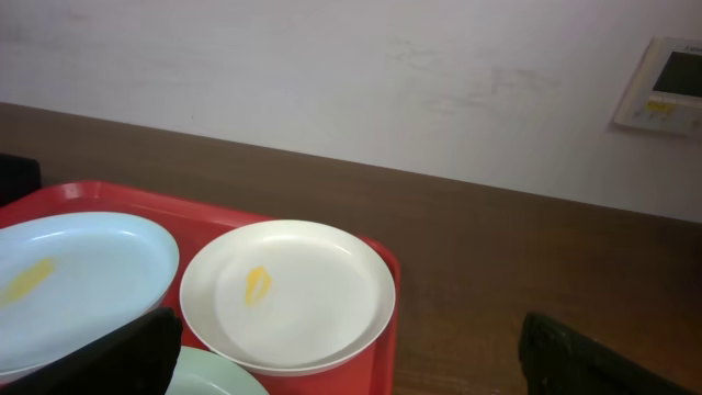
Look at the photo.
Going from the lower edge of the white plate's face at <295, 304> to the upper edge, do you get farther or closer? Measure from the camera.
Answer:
farther
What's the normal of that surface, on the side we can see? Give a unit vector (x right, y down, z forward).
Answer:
[0.14, -0.85, -0.51]
